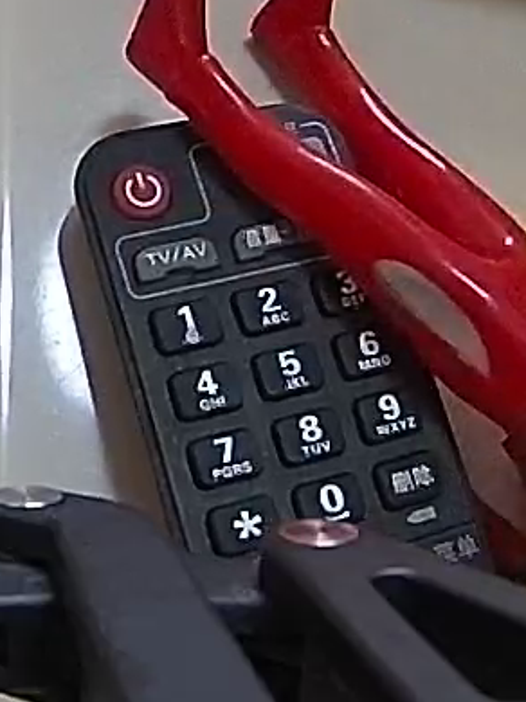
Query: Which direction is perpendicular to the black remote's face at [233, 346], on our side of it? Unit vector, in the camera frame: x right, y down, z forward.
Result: [0.22, -0.30, -0.93]
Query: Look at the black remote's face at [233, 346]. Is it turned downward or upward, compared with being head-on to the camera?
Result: Up
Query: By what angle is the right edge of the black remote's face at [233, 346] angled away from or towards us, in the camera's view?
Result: Away by 12 degrees
